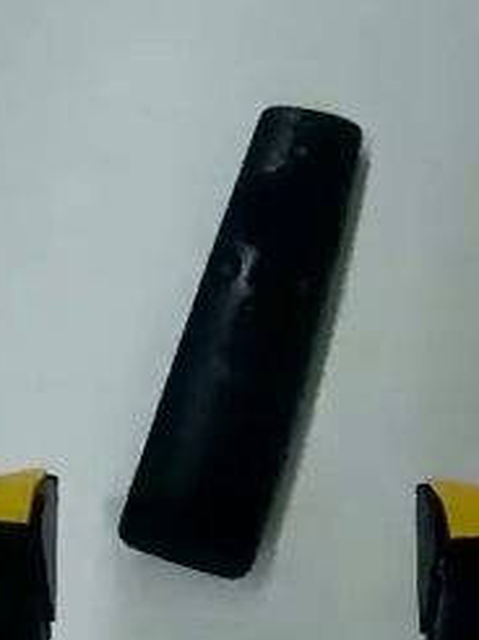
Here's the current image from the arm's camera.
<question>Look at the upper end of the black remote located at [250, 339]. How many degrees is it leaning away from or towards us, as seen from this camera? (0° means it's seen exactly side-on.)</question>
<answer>away by 17 deg</answer>
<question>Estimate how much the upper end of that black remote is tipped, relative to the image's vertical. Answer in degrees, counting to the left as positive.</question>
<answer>-17</answer>
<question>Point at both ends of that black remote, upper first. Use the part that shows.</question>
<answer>[317, 112] and [177, 563]</answer>
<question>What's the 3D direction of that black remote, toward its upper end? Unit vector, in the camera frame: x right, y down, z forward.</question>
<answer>x=0.29, y=-0.92, z=0.27</answer>
